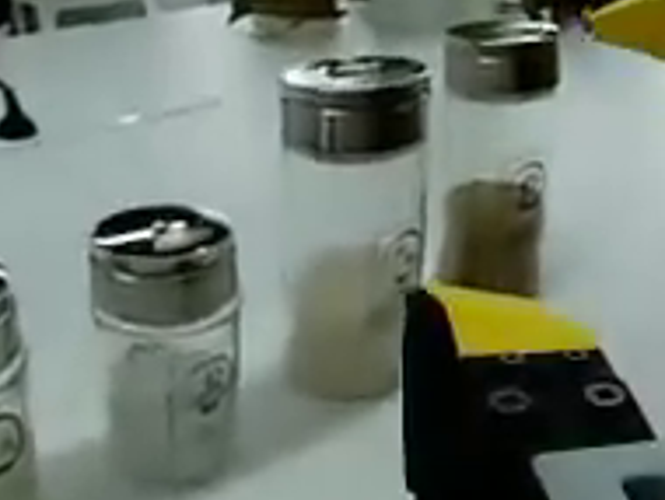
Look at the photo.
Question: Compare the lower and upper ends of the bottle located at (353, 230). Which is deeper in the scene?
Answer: Lower.

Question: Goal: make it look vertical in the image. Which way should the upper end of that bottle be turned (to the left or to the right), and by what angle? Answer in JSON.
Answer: {"turn": "left", "degrees": 2}

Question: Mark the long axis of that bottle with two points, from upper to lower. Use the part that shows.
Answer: (355, 59) and (340, 400)

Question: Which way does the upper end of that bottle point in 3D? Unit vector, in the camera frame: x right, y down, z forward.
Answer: [0.01, -0.91, -0.41]

